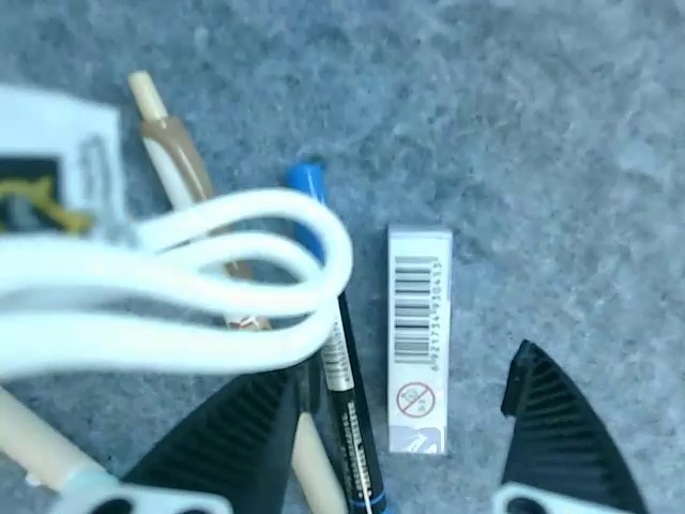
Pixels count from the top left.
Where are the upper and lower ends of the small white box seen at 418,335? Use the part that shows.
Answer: 419,225 and 418,455
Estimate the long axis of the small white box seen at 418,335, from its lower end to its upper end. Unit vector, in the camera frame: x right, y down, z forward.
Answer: (-0.03, -0.97, -0.23)
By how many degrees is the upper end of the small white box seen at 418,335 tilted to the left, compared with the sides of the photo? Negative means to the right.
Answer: 0
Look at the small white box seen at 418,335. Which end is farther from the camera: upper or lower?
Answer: Lower.
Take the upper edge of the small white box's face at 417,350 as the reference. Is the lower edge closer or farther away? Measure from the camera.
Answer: Farther away.
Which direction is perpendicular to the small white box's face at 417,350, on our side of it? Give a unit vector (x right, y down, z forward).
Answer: (-0.08, 0.23, -0.97)
